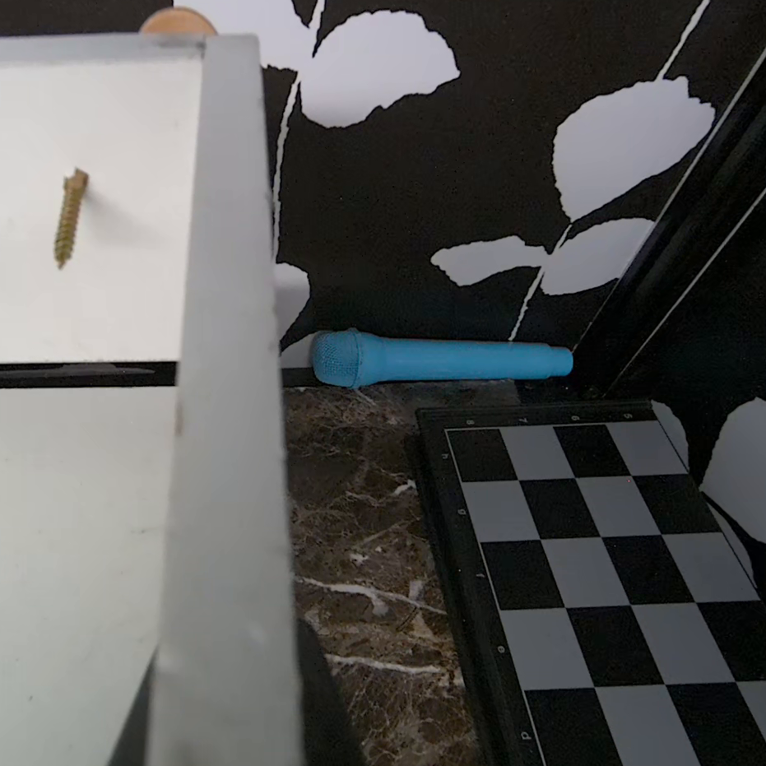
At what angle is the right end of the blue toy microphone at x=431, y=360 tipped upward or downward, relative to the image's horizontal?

1° down

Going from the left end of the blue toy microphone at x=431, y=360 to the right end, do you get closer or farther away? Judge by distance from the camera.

farther away

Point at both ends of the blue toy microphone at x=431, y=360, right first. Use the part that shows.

x=572, y=362 and x=310, y=359

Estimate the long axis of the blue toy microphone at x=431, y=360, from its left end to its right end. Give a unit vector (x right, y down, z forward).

[0.92, 0.00, 0.39]

